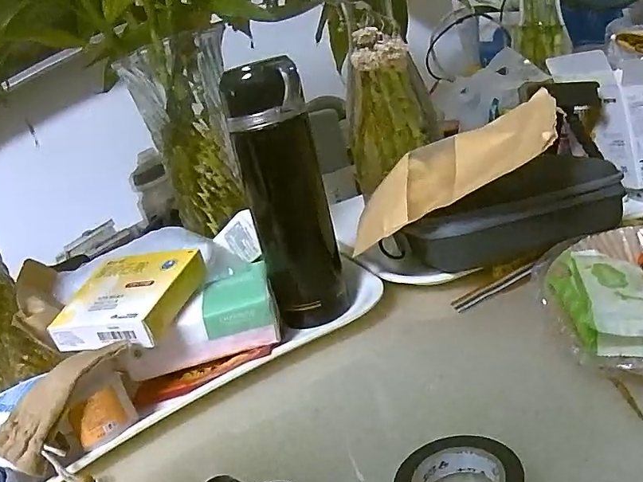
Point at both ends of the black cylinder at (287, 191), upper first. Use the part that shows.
(257, 61) and (320, 325)
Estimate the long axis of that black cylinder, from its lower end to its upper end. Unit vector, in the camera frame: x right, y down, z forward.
[-0.22, -0.92, -0.33]
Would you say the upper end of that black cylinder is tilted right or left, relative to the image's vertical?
left
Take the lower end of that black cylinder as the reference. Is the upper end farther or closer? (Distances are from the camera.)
closer
